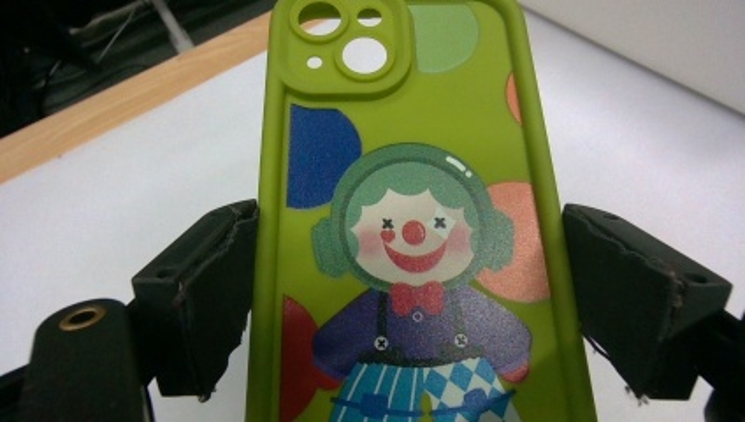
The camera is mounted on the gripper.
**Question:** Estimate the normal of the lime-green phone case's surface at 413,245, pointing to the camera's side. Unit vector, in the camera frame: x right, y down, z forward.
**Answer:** [0.00, -0.28, -0.96]

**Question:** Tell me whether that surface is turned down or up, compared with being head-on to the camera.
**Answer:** up

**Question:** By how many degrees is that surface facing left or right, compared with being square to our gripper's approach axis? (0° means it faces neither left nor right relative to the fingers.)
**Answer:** 0°

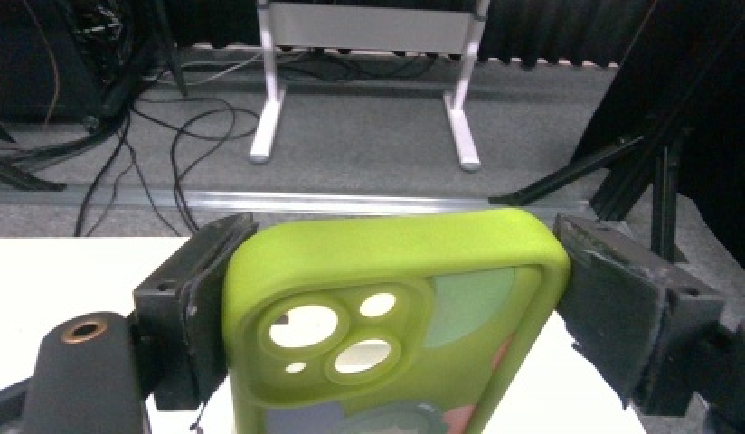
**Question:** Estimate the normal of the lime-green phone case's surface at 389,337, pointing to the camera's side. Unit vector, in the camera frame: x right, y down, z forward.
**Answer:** [0.26, 0.54, -0.80]

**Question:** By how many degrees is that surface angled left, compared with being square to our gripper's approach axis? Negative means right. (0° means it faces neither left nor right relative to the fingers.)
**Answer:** -14

